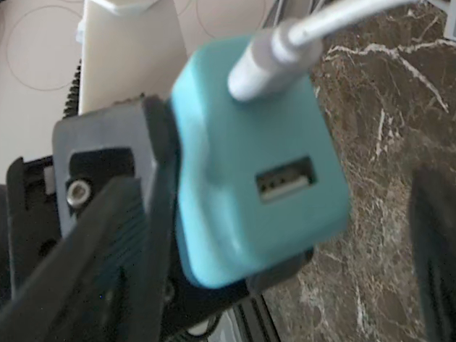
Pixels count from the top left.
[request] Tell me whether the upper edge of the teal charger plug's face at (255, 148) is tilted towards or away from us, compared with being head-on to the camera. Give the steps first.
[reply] Normal (right, down, forward): x=0.19, y=-0.10, z=-0.98
Result: away
